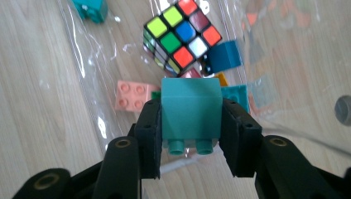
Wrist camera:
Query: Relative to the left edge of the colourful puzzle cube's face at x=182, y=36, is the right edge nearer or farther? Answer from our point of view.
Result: Farther.
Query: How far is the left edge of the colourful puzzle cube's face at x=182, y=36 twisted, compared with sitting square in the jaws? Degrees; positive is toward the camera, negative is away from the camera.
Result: 11
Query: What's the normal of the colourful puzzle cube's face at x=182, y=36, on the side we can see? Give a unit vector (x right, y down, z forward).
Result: x=0.20, y=-0.02, z=-0.98
